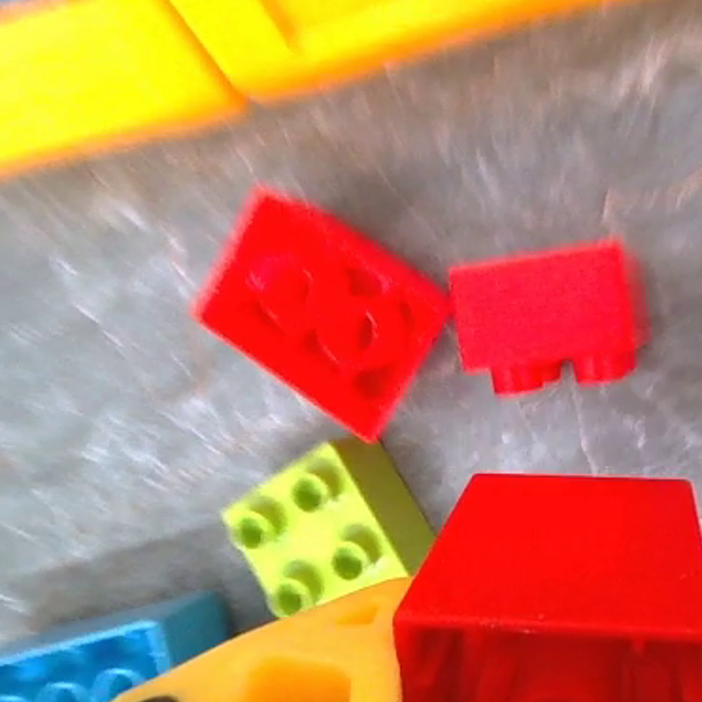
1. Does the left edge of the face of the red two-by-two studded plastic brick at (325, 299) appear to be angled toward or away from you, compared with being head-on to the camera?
Away from me.
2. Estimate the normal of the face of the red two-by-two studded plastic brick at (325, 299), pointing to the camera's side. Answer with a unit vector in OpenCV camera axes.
[-0.48, 0.10, -0.87]
